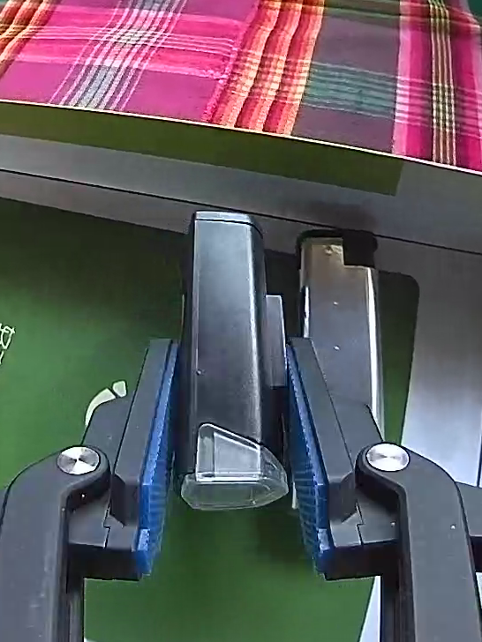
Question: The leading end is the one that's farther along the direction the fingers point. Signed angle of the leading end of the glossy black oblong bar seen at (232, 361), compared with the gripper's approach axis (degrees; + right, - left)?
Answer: -3

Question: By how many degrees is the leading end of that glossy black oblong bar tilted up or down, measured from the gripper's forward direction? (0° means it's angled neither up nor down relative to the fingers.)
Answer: up by 35 degrees

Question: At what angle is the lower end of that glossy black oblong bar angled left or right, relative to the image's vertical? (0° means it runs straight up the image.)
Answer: right by 3 degrees

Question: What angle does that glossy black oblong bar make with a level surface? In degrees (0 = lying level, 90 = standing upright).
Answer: 4 degrees

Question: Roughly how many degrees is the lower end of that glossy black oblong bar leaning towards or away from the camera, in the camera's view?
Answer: towards by 27 degrees

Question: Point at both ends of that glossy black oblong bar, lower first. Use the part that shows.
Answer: (240, 511) and (225, 210)

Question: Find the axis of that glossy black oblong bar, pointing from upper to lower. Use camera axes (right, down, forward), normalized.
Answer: x=0.05, y=0.87, z=-0.49

